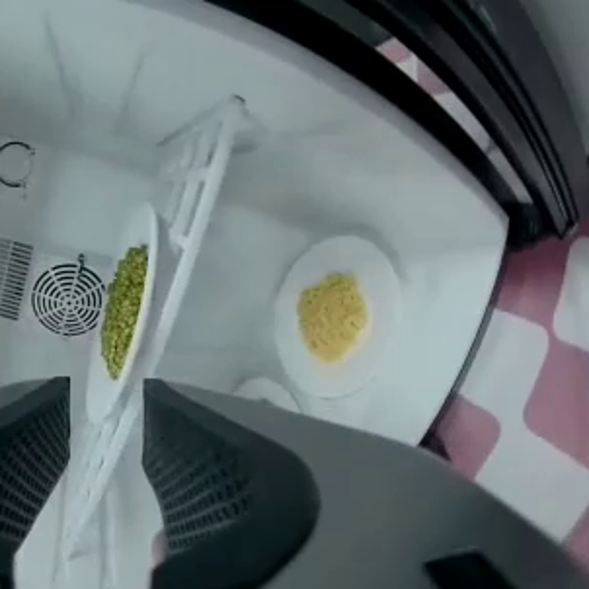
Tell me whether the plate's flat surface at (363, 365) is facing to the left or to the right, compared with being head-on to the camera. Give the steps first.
Normal (right, down, forward): x=-0.69, y=-0.18, z=-0.70
Result: to the left

